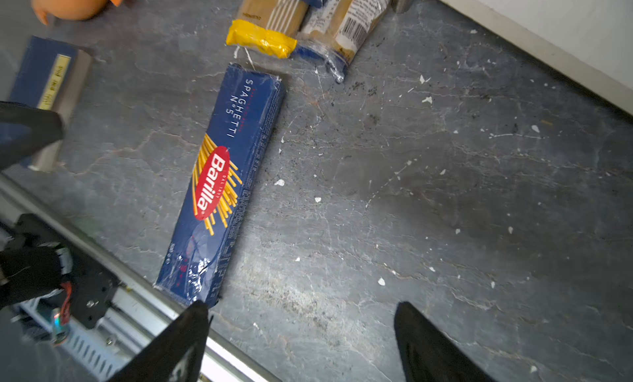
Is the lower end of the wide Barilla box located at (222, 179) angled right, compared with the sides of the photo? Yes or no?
No

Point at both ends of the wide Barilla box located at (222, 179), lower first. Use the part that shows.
(179, 304) and (260, 66)

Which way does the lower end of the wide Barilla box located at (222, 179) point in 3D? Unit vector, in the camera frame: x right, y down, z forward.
(-0.32, 0.95, -0.04)

